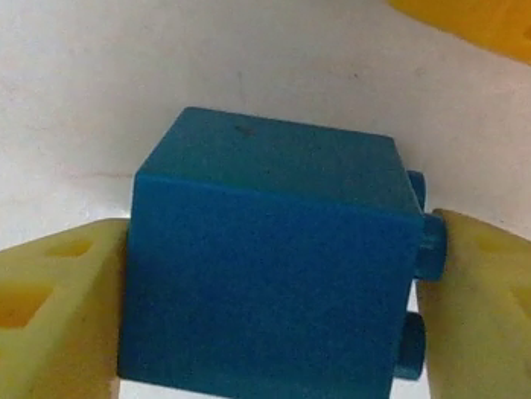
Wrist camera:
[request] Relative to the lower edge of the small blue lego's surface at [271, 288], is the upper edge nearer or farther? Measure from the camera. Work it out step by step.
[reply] Normal (right, down, forward): [-0.06, 0.37, -0.93]
Result: Nearer.
